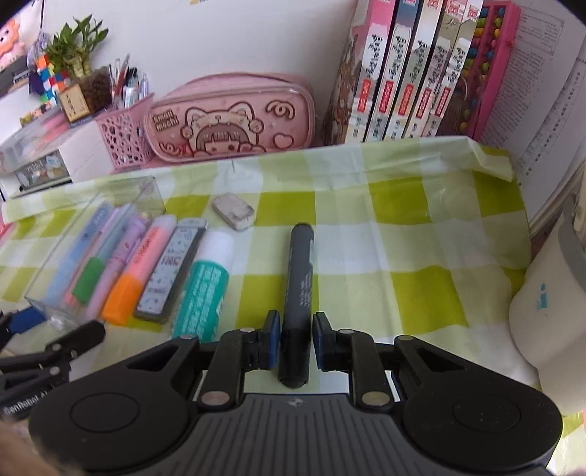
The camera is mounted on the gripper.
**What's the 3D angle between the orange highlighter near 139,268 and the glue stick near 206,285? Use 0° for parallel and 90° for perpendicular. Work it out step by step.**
Ends: upper 171,214; lower 111,325
Axis, lower to upper (right, down, forward): x=0.12, y=-0.70, z=0.70
Other ends: upper 225,228; lower 190,343
Other axis, lower to upper: x=0.05, y=-0.67, z=0.74
Result: 5 degrees

